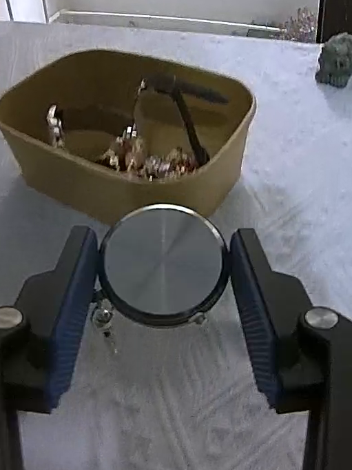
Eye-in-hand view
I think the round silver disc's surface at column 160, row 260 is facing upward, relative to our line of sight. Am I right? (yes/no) yes
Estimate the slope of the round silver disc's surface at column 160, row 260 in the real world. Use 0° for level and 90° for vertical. 21 degrees
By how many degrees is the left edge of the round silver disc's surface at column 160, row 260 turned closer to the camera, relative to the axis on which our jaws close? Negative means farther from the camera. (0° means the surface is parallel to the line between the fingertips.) -2
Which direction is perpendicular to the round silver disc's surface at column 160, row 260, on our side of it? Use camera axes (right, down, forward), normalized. (0.01, -0.34, -0.94)
